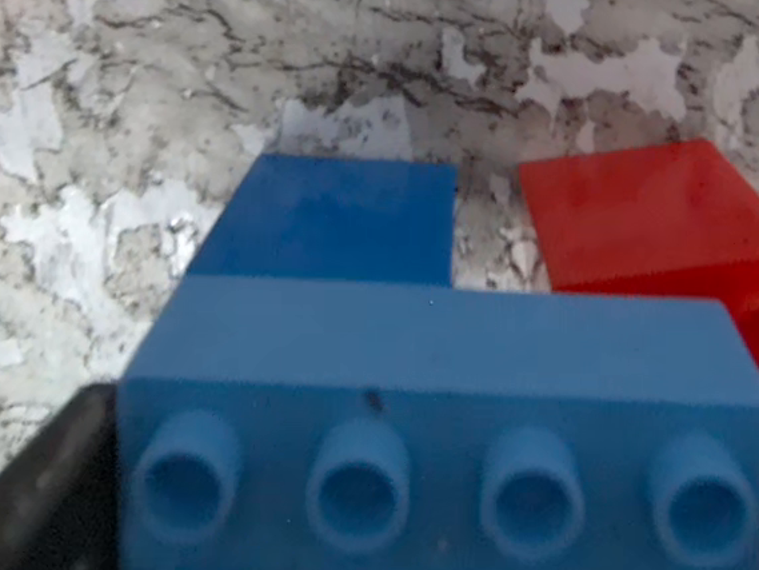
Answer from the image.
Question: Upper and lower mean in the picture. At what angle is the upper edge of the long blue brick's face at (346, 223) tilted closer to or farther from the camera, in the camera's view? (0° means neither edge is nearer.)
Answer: 68° farther from the camera.

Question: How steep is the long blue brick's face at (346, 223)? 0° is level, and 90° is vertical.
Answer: 89°.

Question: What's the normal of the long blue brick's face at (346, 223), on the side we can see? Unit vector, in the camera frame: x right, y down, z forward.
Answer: (0.06, -0.90, -0.43)

